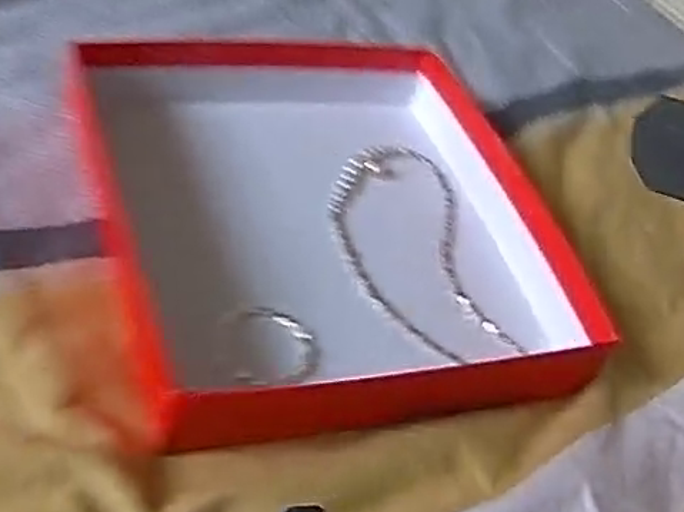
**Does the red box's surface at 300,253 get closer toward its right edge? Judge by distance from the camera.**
No.

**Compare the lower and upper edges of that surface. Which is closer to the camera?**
Lower.

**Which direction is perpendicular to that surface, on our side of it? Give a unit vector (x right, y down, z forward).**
[0.32, -0.68, -0.67]

